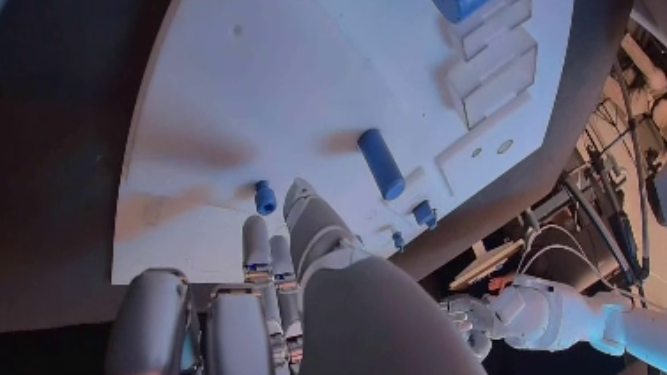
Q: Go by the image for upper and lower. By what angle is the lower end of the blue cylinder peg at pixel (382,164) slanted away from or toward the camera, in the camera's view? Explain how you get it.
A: Ends: lower (397,197); upper (365,132)
Axis, upper to lower (right, down, forward): (0.33, 0.74, -0.58)
Result: toward by 35°
